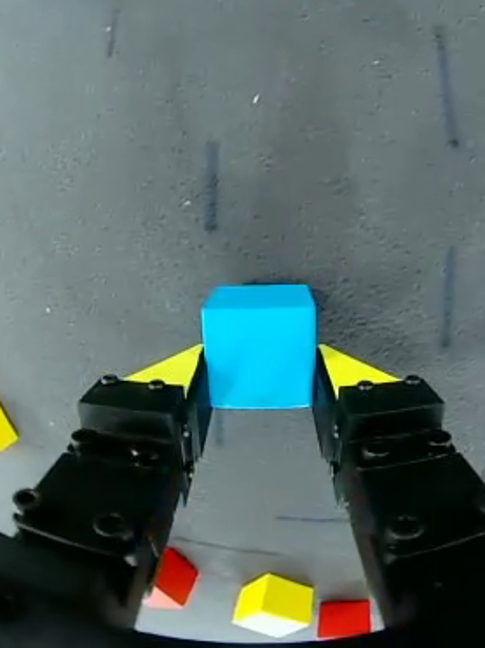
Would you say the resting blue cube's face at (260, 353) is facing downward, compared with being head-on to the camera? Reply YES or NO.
YES
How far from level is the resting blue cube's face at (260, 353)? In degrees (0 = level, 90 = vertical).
7 degrees
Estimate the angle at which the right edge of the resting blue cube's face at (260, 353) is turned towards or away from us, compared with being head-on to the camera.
4 degrees towards
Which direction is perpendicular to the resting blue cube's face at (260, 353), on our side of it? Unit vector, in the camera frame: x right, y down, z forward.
[-0.11, 0.28, -0.95]
